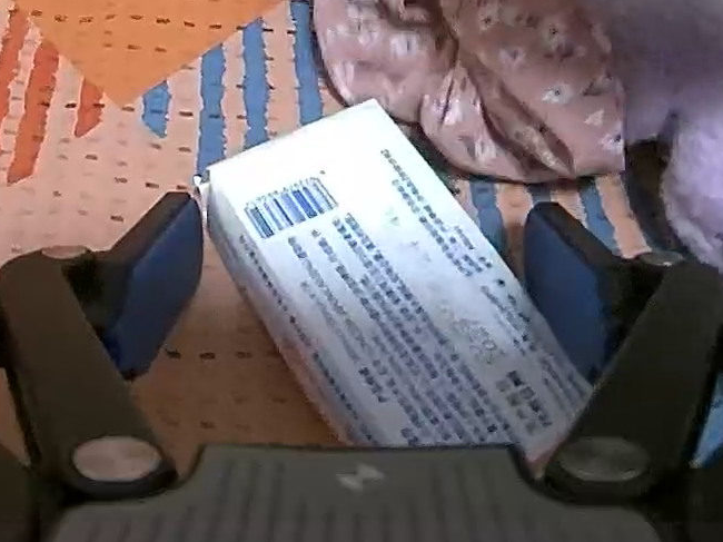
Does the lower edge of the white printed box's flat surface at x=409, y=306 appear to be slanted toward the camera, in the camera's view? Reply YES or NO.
YES
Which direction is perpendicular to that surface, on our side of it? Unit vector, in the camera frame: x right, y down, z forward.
x=0.00, y=-0.42, z=-0.91
